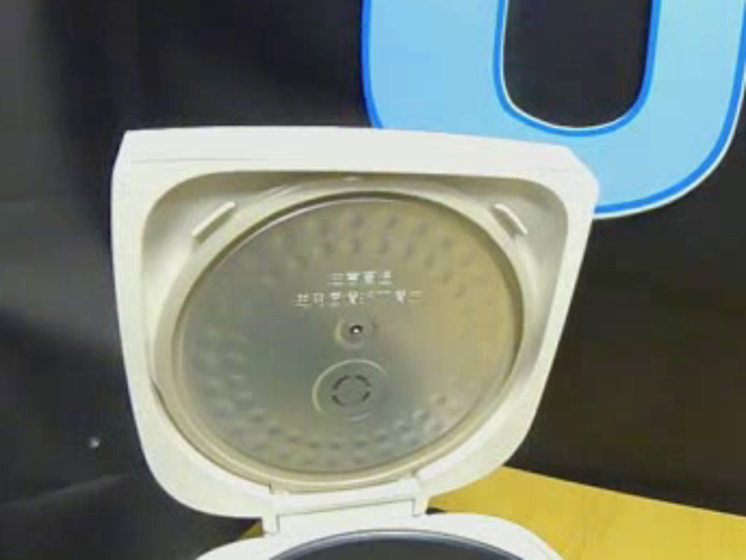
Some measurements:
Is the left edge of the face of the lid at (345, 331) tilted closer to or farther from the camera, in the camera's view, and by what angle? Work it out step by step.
Normal (right, down, forward): (0.28, 0.41, -0.87)
Result: closer by 17 degrees
